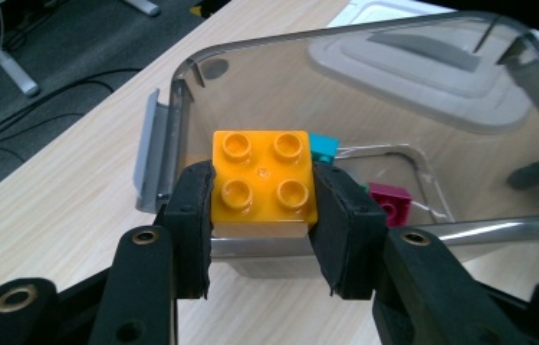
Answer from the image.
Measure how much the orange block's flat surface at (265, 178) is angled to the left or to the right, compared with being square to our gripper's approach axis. 2° to the left.
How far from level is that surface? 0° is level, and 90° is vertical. 10°.
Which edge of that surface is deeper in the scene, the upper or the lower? The upper edge.
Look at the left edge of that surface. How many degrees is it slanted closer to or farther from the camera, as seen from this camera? 4° closer to the camera.
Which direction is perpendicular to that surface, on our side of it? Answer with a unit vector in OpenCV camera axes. [0.08, -0.44, -0.90]
